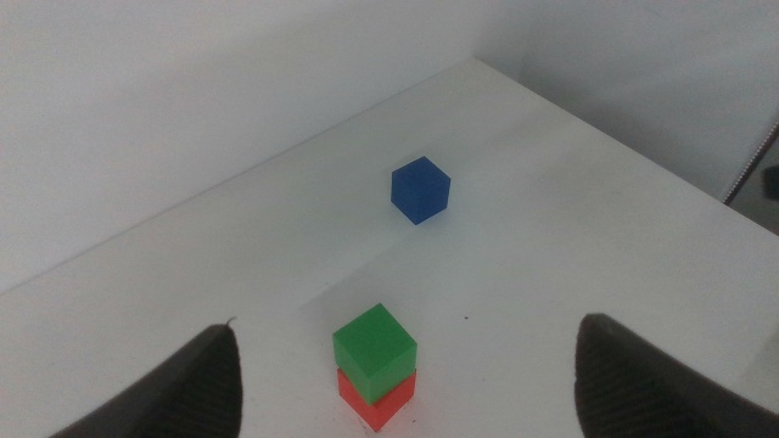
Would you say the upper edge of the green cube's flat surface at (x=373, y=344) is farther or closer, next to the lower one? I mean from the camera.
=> Farther.
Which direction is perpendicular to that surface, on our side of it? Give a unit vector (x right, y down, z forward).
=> [0.03, -0.58, -0.81]
